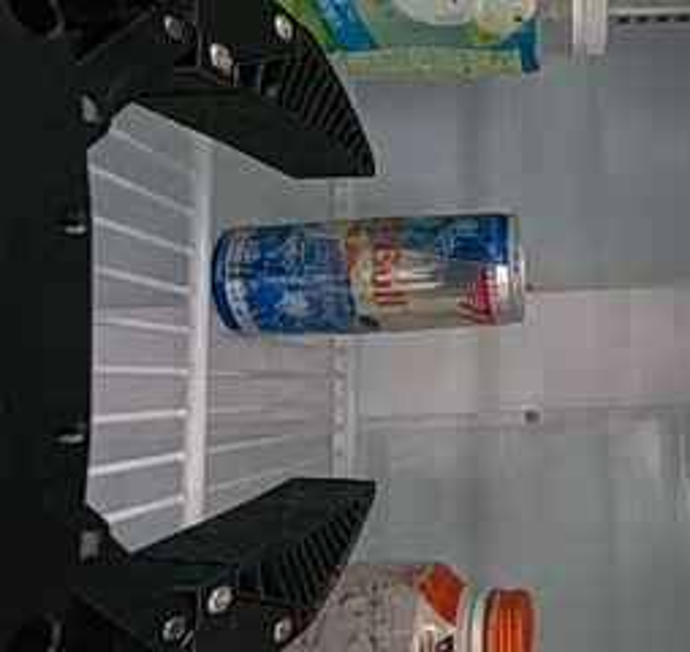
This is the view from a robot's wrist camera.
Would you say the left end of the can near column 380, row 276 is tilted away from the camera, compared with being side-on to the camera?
yes
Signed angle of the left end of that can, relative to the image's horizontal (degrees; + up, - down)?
-3
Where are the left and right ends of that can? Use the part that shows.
column 213, row 286 and column 523, row 267
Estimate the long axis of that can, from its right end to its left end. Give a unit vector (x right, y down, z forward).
(-0.94, 0.06, 0.35)
